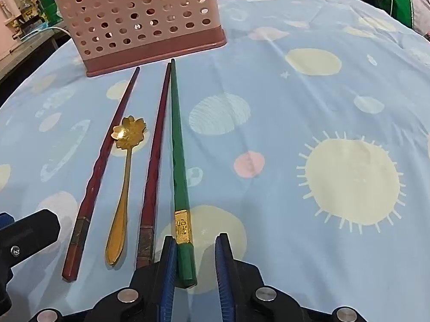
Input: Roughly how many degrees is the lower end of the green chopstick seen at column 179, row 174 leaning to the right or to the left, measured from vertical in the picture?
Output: 4 deg right
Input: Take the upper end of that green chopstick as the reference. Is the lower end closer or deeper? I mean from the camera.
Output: closer
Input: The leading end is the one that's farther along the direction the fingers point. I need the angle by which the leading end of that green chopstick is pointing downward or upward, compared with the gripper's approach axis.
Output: 33 deg up
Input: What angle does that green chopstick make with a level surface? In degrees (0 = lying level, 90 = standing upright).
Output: 1 deg
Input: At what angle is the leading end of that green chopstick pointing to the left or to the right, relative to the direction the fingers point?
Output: 6 deg left
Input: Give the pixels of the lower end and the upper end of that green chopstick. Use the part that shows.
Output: column 188, row 288 and column 172, row 60
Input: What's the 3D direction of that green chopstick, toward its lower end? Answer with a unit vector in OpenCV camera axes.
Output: (0.14, 0.69, -0.71)
